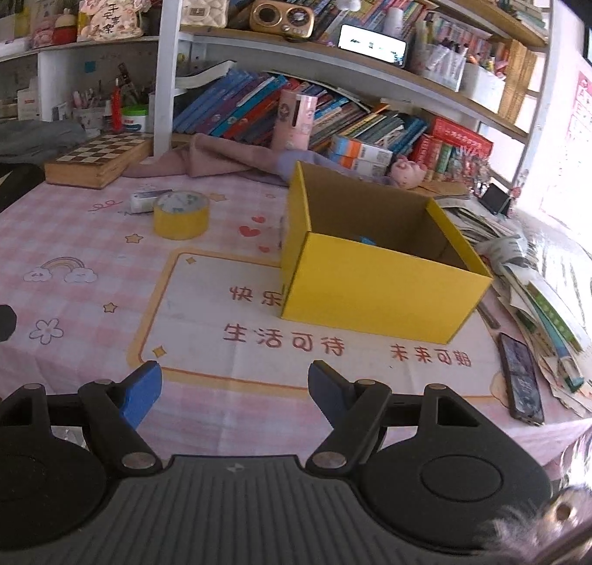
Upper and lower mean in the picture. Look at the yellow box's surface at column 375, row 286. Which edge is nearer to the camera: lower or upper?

upper

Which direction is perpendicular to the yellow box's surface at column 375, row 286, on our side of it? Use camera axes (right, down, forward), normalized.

x=0.02, y=0.65, z=-0.76

